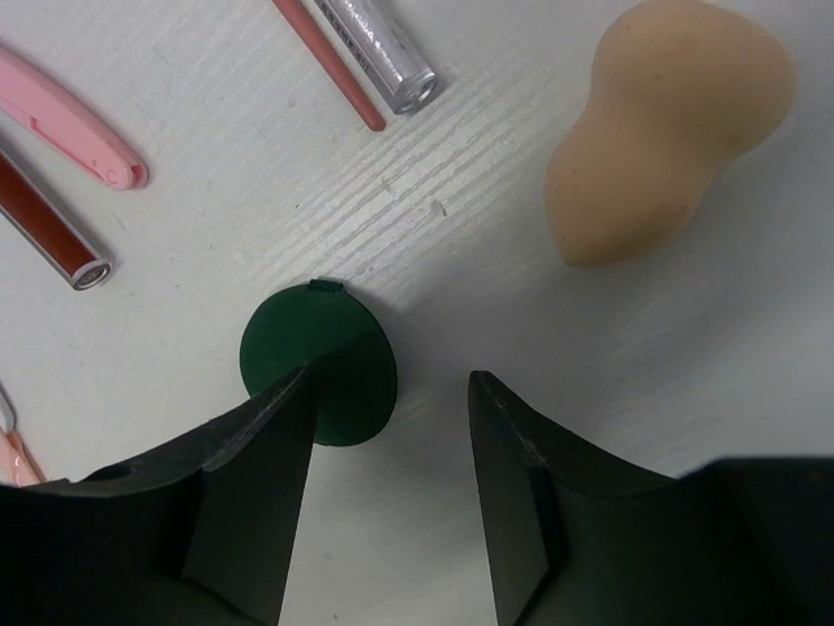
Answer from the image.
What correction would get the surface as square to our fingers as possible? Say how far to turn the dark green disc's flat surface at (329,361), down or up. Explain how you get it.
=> Normal (right, down, forward): [-0.22, 0.21, -0.95]
Fingers: [0.00, -0.76, 0.65]
Result: turn it 37° down
